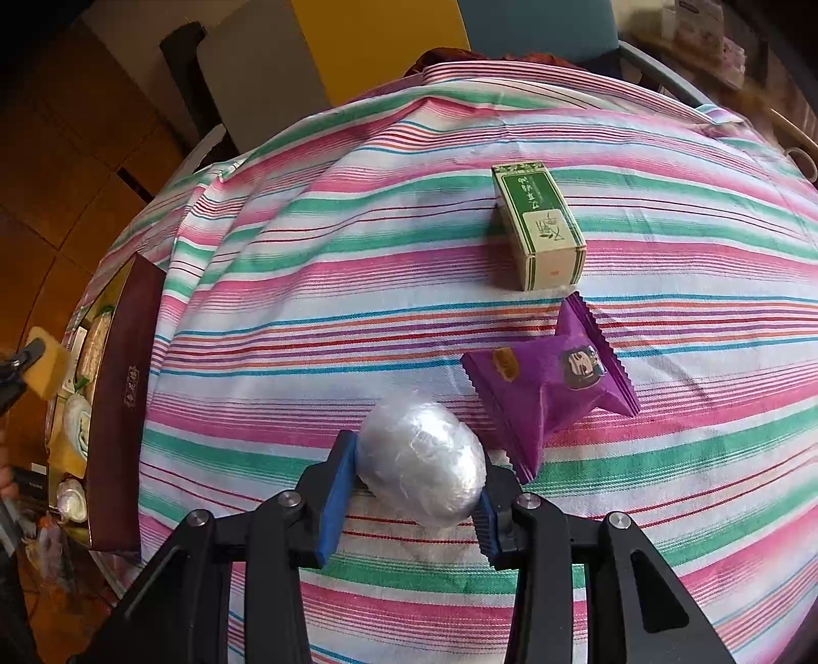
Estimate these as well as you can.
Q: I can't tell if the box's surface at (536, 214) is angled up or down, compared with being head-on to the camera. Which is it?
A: Up
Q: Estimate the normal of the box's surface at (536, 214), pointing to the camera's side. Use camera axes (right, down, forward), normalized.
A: [-0.30, -0.41, -0.86]
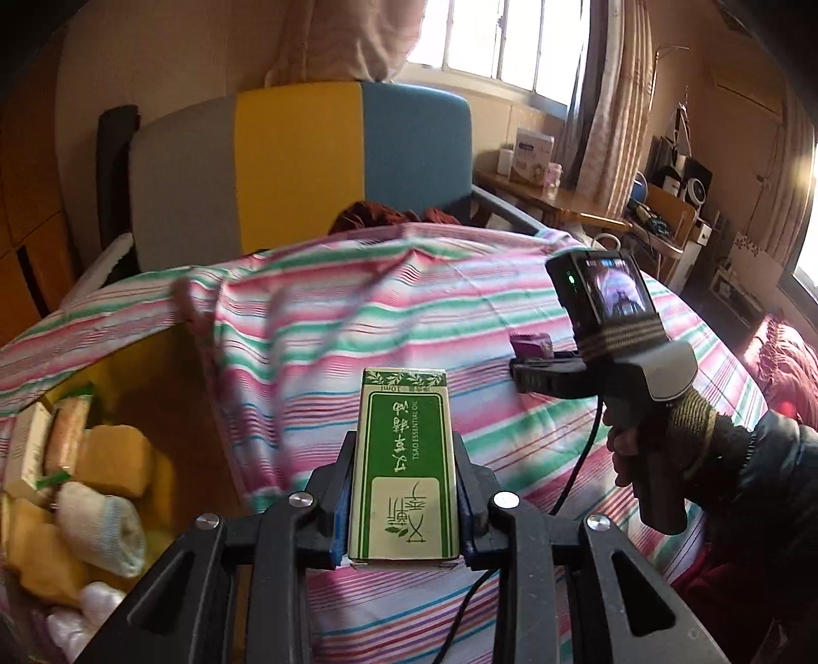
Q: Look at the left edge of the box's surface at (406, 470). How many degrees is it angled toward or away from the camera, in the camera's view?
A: 3 deg toward
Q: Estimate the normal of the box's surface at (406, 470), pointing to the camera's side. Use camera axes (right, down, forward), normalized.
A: [0.04, -0.73, -0.68]
